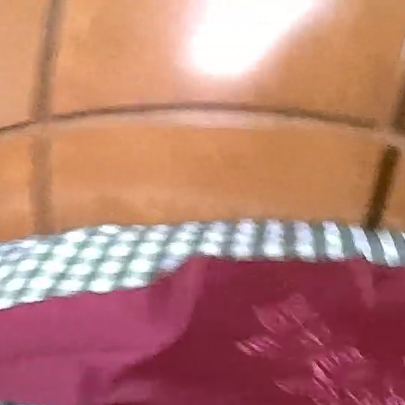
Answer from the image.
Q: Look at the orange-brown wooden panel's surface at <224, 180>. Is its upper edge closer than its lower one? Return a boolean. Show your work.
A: Normal (right, down, forward): x=-0.15, y=0.21, z=-0.97
Result: True
